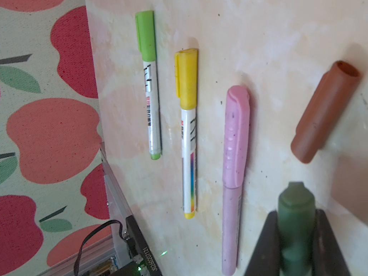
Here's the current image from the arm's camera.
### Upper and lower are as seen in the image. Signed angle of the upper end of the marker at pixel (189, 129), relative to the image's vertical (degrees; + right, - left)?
-1

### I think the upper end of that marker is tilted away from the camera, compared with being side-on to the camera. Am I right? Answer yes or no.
no

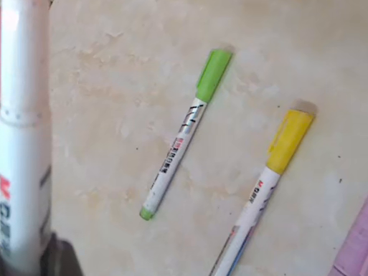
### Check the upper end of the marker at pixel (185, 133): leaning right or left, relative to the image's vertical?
right

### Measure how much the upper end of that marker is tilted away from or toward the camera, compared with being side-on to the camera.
toward by 6°

